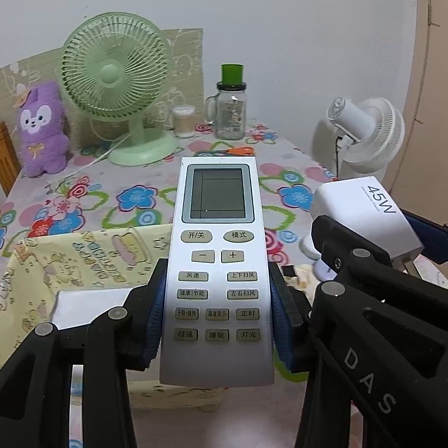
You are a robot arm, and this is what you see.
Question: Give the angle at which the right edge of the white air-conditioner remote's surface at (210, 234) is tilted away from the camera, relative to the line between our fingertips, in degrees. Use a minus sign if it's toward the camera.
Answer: -1

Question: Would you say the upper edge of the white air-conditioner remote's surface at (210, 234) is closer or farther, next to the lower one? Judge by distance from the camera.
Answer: farther

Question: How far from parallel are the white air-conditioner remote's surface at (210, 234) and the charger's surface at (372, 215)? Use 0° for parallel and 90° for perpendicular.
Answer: 6°

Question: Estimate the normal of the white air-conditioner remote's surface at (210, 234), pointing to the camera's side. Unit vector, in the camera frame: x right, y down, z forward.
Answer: [0.02, -0.56, -0.83]

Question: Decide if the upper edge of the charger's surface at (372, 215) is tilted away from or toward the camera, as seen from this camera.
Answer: away

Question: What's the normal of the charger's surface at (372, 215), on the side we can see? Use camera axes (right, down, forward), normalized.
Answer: [-0.07, -0.60, -0.80]

